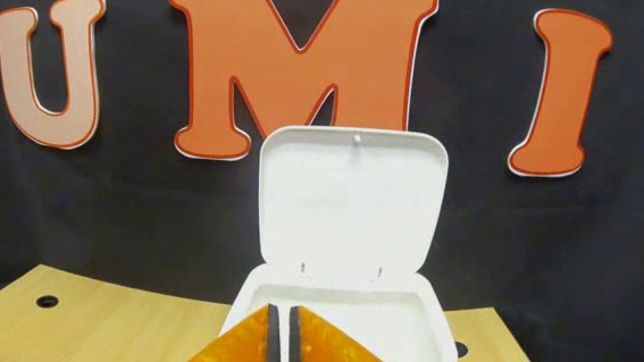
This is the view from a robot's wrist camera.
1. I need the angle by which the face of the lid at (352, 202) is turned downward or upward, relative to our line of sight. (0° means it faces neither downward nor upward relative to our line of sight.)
24° down
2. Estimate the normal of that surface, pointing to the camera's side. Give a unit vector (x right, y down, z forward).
[-0.08, 0.35, -0.93]
